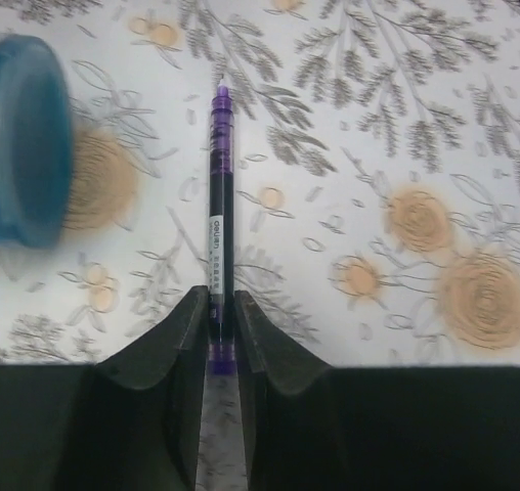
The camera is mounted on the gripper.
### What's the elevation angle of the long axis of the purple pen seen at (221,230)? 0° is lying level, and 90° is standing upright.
0 deg.

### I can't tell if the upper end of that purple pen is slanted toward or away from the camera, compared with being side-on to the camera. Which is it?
Away.

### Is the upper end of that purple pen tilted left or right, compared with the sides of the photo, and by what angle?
0 deg.

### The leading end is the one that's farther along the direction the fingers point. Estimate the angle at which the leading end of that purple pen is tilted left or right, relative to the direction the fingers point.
0 deg.

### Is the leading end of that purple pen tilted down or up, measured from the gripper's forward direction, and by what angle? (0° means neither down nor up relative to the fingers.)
Up by 27 deg.

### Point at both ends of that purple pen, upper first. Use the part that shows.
(222,83) and (221,373)

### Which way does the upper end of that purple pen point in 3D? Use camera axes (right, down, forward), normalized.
(-0.02, -0.97, 0.23)

